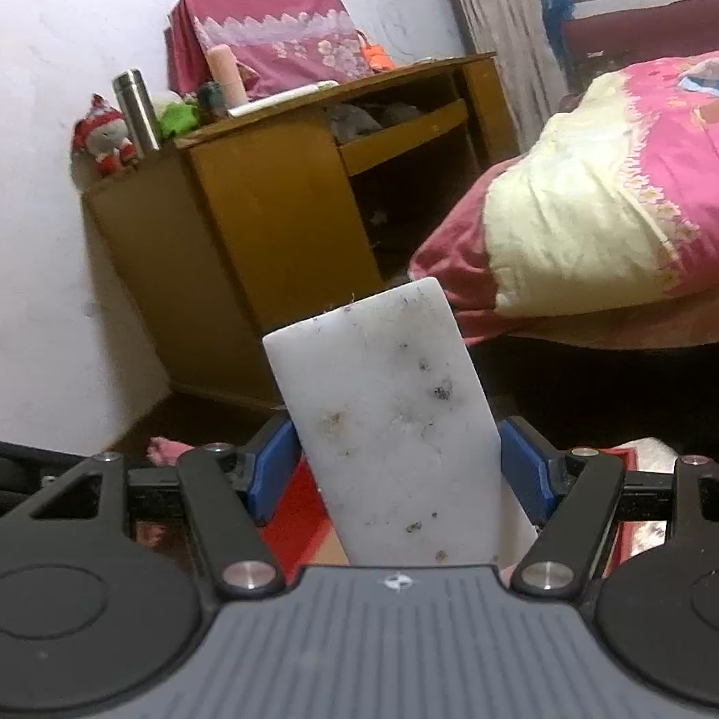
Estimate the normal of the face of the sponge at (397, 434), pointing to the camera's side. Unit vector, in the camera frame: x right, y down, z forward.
[0.03, -0.07, -1.00]
